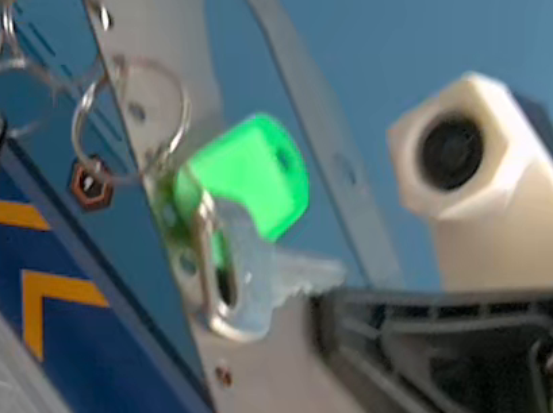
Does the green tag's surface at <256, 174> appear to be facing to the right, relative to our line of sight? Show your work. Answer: Normal (right, down, forward): x=0.80, y=-0.35, z=-0.49
Result: Yes.
